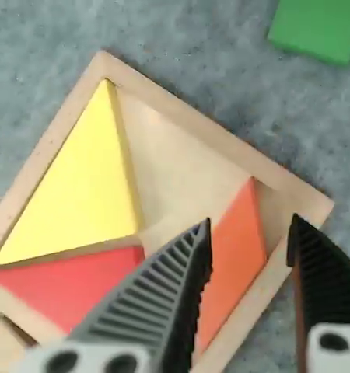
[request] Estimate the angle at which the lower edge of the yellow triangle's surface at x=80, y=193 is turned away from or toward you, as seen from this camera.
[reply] toward by 4 degrees
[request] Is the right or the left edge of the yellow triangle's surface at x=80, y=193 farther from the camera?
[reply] left
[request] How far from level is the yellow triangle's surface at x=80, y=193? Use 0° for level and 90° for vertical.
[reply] 1 degree
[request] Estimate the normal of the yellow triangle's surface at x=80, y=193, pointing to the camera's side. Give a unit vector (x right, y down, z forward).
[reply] [-0.32, -0.07, -0.94]
